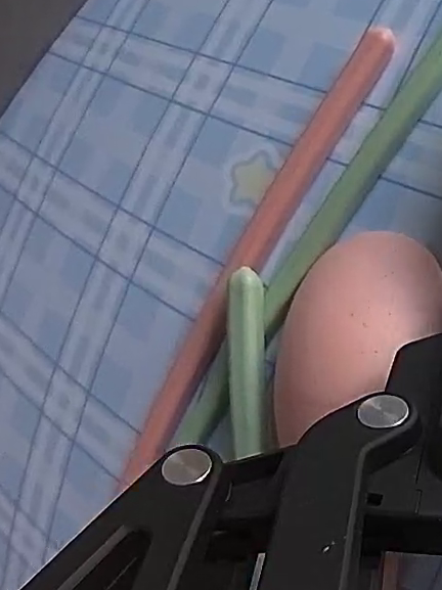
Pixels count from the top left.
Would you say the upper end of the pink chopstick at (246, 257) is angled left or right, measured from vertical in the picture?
right
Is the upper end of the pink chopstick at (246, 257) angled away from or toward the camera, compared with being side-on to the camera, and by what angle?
toward the camera by 8°
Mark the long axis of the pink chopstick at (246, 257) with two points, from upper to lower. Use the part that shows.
(389, 29) and (126, 491)
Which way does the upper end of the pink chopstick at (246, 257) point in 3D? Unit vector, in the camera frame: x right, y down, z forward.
(0.50, -0.85, -0.18)
